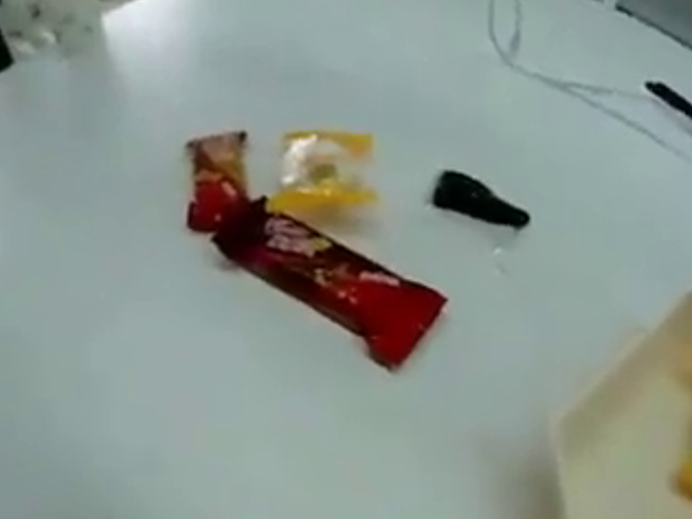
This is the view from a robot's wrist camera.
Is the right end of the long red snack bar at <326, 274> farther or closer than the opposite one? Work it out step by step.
Ends: right <425, 336>; left <225, 216>
Axis, left to right (right, down, forward): x=0.82, y=0.47, z=-0.33
Result: Closer

